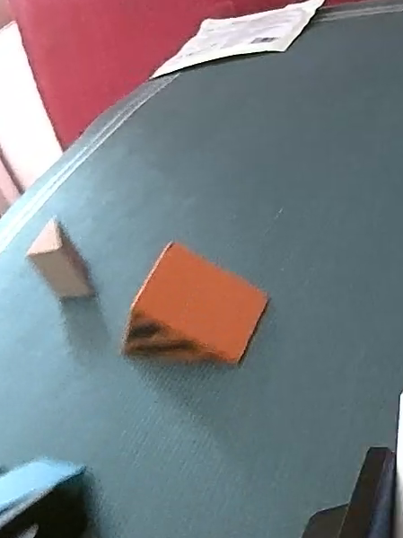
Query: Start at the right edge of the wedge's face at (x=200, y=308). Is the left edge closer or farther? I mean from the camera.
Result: Closer
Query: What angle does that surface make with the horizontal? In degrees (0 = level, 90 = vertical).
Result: 45 degrees
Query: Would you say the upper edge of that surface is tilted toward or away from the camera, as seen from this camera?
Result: Away
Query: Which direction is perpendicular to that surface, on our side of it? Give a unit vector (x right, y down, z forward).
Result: [0.24, -0.50, -0.83]
